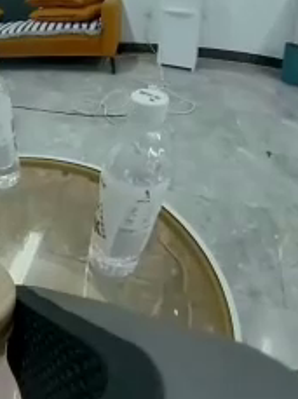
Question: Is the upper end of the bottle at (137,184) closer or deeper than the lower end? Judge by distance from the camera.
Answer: closer

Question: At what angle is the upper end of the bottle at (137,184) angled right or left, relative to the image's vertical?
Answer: right by 9°

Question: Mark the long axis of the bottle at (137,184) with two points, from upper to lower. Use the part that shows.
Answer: (147,89) and (117,277)

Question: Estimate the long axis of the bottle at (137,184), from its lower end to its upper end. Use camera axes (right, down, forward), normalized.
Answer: x=0.16, y=-0.75, z=-0.64

